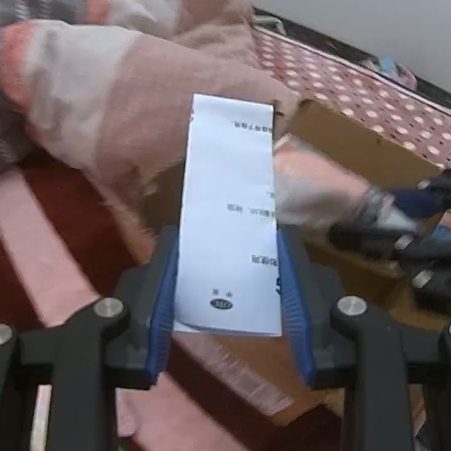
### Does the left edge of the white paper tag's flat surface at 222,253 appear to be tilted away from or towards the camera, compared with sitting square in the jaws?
Towards

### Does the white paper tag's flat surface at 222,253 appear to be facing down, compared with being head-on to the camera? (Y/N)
N

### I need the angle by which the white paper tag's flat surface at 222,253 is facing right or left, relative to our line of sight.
11° right

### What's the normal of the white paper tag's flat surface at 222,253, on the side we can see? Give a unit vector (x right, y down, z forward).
x=0.19, y=-0.46, z=-0.87

